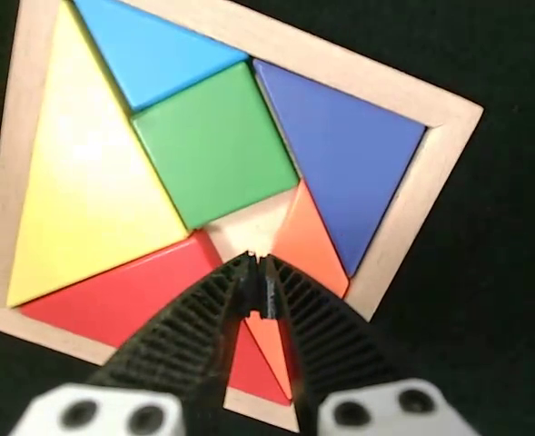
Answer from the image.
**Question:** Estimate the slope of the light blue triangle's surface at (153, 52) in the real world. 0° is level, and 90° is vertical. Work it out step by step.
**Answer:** Normal (right, down, forward): [-0.12, 0.34, -0.93]
Up: [-0.08, 0.35, -0.93]
Result: 2°

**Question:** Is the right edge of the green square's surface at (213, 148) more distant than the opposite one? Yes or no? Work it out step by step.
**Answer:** Normal (right, down, forward): [-0.10, 0.34, -0.94]
Result: No

